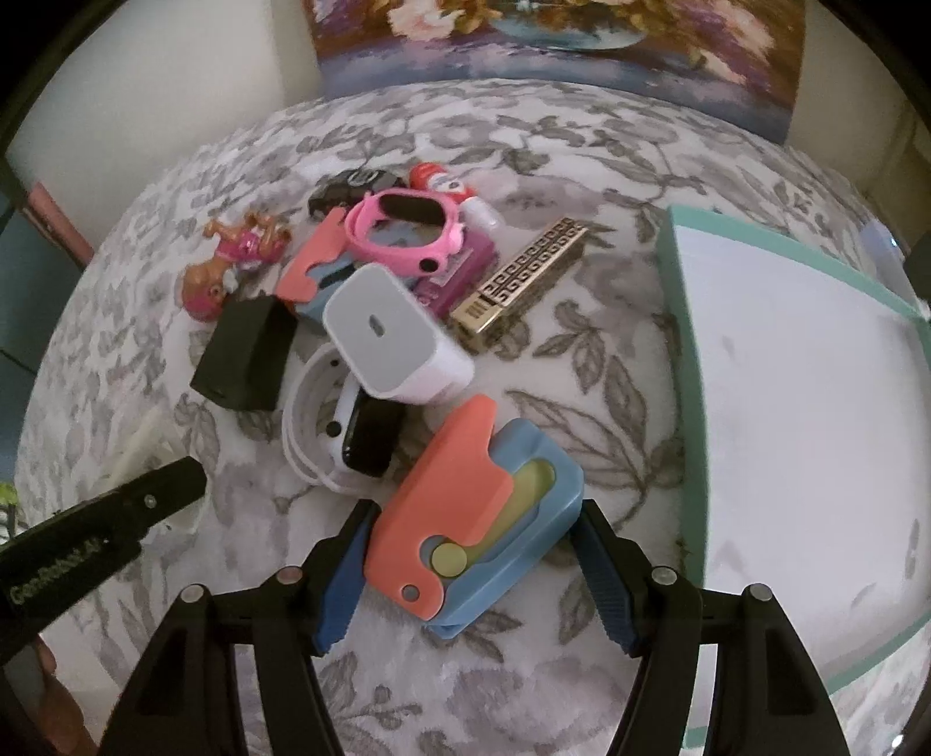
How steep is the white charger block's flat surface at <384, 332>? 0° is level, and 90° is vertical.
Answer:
19 degrees
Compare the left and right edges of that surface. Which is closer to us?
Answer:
right
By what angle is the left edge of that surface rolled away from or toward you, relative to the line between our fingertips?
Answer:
away by 15 degrees
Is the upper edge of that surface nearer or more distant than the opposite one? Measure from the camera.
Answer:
more distant
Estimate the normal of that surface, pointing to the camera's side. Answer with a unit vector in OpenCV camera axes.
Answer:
x=-0.27, y=-0.13, z=-0.95
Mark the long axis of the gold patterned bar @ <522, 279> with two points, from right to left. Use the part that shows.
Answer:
<584, 223> and <462, 336>
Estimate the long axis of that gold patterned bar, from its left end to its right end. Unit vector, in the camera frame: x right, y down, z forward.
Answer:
x=0.68, y=-0.70, z=0.23
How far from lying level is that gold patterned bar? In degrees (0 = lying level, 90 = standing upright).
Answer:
0 degrees
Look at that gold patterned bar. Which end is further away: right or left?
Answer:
right
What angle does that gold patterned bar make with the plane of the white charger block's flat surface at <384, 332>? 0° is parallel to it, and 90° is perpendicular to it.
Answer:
18 degrees
